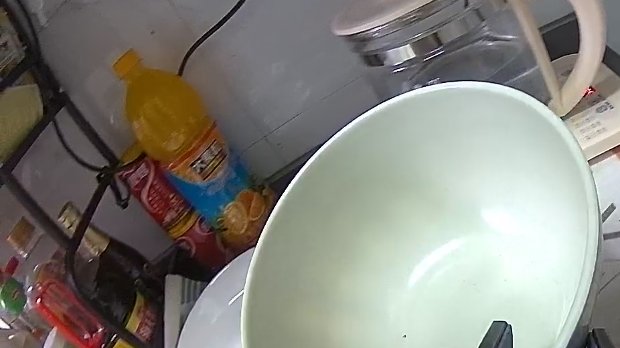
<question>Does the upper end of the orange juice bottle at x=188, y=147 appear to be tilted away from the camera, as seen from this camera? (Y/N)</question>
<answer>N</answer>
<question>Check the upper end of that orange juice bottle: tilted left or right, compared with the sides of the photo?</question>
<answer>left</answer>
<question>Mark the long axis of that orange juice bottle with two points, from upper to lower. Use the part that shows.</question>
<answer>x=123, y=54 and x=262, y=235</answer>
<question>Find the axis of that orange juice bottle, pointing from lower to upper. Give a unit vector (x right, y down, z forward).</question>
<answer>(-0.59, -0.73, -0.33)</answer>
